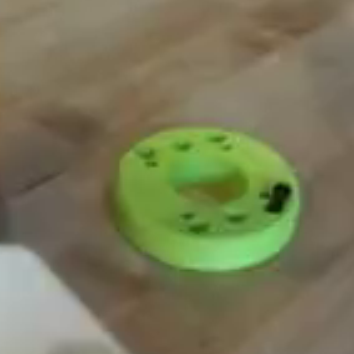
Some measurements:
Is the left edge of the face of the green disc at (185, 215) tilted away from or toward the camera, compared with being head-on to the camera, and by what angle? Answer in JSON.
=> {"direction": "toward", "degrees": 4}
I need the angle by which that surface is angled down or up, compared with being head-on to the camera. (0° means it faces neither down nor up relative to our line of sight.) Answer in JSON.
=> {"direction": "up", "degrees": 46}
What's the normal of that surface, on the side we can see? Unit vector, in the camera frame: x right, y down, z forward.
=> x=0.04, y=-0.75, z=-0.66
